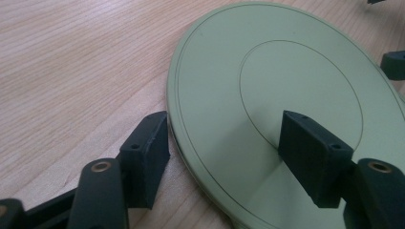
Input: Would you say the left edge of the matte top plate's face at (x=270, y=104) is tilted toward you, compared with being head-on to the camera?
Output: yep
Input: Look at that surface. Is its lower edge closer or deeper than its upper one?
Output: closer
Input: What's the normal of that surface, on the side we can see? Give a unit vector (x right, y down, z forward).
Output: (0.21, -0.38, -0.90)
